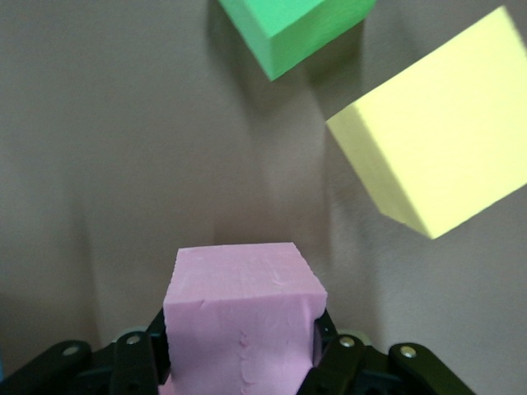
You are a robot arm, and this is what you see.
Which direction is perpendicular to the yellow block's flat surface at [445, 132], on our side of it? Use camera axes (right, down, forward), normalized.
(-0.04, 0.11, -0.99)

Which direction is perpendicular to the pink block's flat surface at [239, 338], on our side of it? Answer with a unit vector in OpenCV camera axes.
(0.15, 0.18, -0.97)

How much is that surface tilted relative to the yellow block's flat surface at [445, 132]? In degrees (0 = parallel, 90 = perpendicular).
12°

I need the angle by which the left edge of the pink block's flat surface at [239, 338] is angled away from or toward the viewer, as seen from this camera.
toward by 6°

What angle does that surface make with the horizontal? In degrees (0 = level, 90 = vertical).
12°

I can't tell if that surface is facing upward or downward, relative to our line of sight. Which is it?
down

